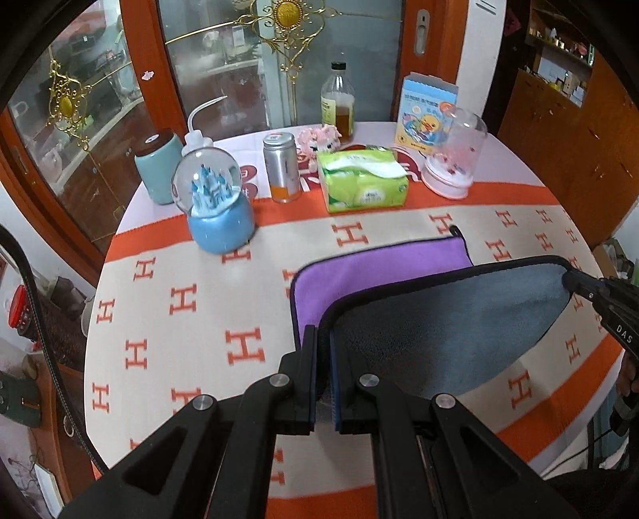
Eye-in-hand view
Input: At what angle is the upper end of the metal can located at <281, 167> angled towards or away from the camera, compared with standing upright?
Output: Away from the camera by 8 deg
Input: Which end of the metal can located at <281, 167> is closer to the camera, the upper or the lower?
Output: The upper end
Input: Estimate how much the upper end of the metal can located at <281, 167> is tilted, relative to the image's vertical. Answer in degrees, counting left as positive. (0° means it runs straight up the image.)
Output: 8
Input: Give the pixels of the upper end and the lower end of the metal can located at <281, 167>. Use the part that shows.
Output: <276, 132> and <287, 202>
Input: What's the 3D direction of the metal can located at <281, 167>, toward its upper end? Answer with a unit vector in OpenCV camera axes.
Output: [-0.04, -0.67, -0.74]
